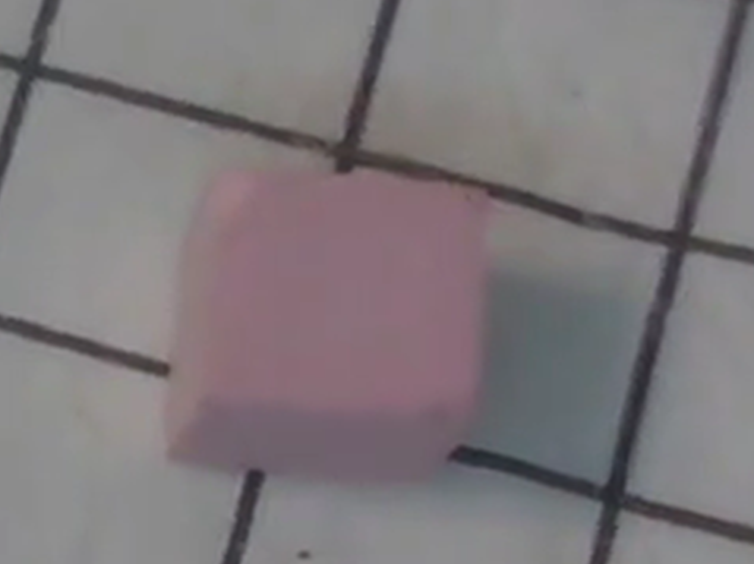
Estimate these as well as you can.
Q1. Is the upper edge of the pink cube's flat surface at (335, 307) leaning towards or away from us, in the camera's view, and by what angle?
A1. away by 17°

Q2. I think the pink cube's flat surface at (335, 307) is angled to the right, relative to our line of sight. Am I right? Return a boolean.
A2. true

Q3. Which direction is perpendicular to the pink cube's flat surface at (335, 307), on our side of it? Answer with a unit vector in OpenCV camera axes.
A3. (0.19, -0.29, -0.94)

